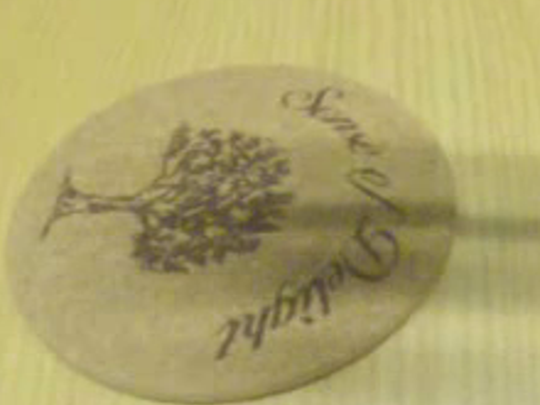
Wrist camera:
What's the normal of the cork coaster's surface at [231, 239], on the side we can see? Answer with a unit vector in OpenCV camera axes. [-0.06, -0.58, -0.81]
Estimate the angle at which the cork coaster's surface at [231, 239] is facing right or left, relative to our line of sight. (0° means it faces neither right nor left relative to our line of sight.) 8° left.
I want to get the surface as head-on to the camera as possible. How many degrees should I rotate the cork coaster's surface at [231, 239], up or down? Turn it 33° down.
